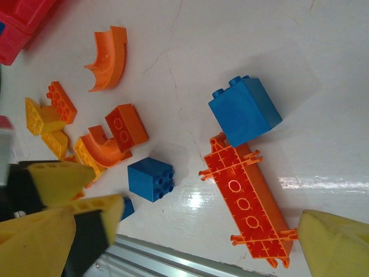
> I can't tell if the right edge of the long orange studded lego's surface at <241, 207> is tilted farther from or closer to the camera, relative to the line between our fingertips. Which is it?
Closer to the camera
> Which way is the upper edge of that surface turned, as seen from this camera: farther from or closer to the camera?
Closer to the camera
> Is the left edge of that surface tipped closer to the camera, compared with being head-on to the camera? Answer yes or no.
No
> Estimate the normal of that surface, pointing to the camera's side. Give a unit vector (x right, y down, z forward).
x=-0.60, y=0.26, z=-0.76
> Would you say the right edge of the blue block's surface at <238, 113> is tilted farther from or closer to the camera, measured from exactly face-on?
Closer to the camera
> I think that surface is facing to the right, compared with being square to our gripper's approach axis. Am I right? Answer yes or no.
No
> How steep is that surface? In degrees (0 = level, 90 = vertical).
0 degrees
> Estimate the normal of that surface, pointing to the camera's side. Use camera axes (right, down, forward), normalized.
x=-0.58, y=0.25, z=-0.77
